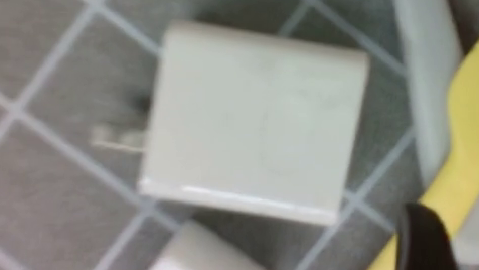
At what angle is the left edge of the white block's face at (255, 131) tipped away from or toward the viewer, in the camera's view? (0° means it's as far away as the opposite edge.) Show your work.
Normal (right, down, forward): x=-0.06, y=0.15, z=-0.99
Result: away by 2 deg
